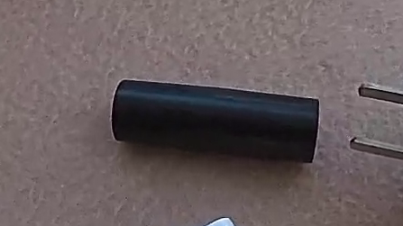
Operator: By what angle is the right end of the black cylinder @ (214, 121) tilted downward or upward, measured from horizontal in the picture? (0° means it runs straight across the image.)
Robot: down by 6°
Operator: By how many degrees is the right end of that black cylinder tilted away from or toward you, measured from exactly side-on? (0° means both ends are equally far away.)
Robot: toward by 7°
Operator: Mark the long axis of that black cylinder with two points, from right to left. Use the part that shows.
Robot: (317, 133) and (111, 110)
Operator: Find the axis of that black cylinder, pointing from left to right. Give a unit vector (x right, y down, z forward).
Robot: [0.98, 0.11, -0.14]
